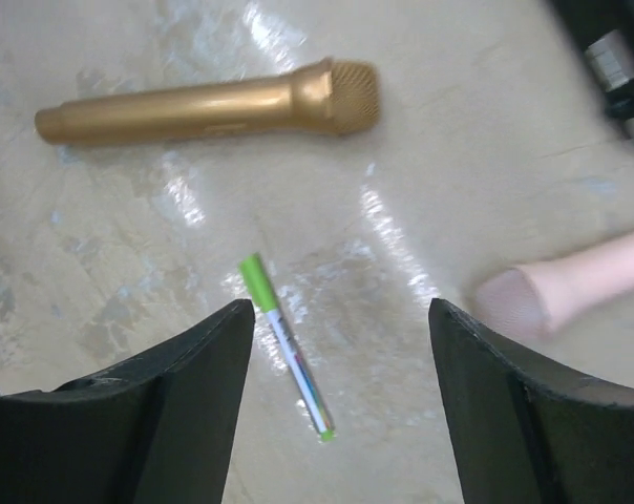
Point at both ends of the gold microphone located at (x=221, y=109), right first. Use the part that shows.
(x=378, y=92) and (x=37, y=129)
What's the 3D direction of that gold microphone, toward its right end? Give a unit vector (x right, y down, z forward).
(0.98, -0.06, -0.19)
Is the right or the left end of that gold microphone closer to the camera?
The right end.
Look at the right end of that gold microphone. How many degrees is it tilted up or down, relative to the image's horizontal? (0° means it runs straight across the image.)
6 degrees up.
